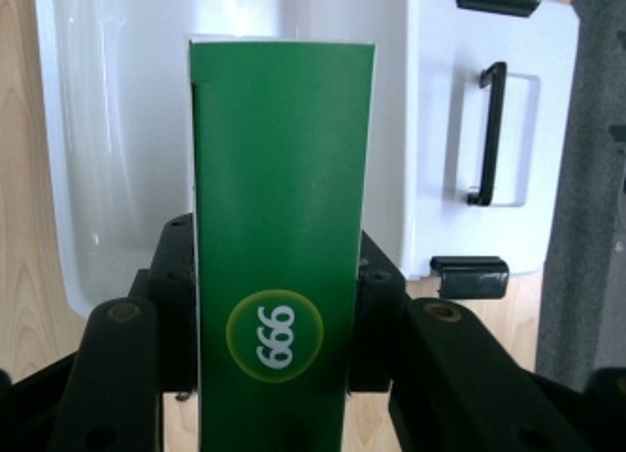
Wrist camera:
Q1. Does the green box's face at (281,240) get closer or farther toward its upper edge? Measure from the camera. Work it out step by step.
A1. Normal (right, down, forward): [0.20, 0.24, -0.95]
Result: closer

